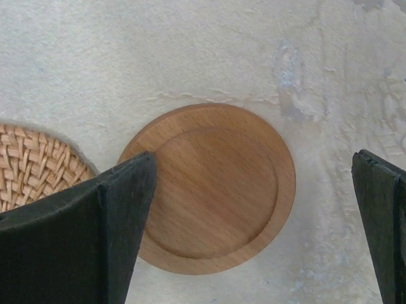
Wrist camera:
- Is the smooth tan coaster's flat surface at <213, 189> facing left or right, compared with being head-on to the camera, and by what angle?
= 11 degrees right.
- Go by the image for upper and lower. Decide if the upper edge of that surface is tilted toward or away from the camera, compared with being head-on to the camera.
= Toward.
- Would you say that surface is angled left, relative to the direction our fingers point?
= No.
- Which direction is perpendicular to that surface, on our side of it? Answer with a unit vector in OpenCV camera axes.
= (0.14, 0.31, -0.94)
